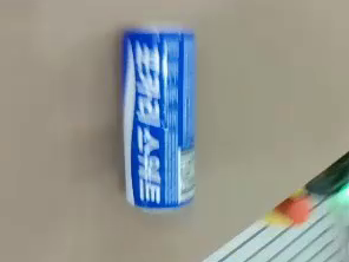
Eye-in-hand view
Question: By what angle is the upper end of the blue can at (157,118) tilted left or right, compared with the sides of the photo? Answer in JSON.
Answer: {"direction": "left", "degrees": 1}

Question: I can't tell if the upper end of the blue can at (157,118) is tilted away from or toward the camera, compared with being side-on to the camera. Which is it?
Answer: Toward

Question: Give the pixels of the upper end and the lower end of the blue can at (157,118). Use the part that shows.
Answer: (156,27) and (160,209)

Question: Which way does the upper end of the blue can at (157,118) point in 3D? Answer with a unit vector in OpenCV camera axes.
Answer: (-0.01, -0.98, -0.19)

